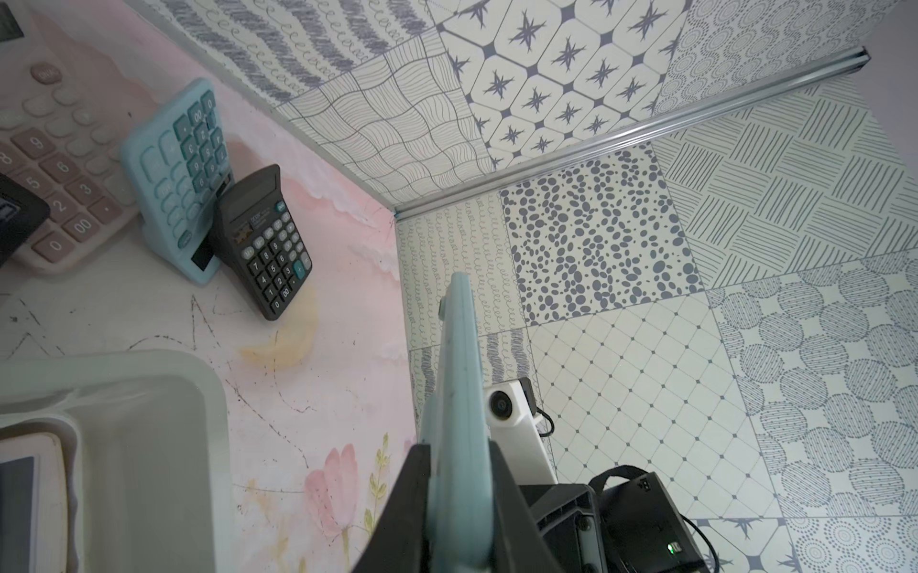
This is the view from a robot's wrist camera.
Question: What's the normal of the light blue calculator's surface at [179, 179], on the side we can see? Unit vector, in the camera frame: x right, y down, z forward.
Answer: [0.95, 0.22, 0.24]

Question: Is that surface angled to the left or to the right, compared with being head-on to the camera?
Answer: To the right

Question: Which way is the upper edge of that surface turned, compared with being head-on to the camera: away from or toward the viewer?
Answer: Toward the viewer

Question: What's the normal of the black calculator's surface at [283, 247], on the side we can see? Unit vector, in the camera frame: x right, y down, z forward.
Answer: [0.99, -0.10, -0.11]

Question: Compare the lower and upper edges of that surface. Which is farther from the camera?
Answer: The upper edge

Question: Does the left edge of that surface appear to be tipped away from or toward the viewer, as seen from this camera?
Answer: Toward the viewer

